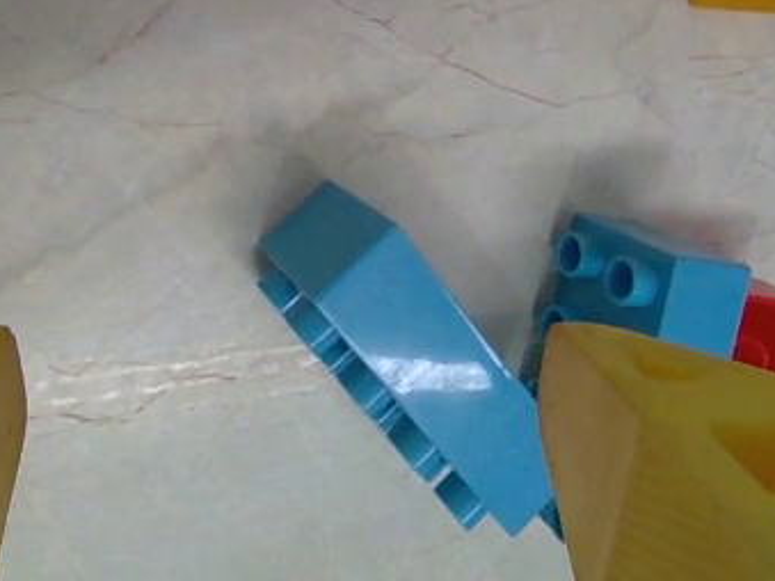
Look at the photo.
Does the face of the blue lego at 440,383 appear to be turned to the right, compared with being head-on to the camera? yes
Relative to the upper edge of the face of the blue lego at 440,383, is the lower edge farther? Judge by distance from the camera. yes
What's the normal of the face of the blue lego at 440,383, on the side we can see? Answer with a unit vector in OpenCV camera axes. [0.40, 0.35, -0.85]
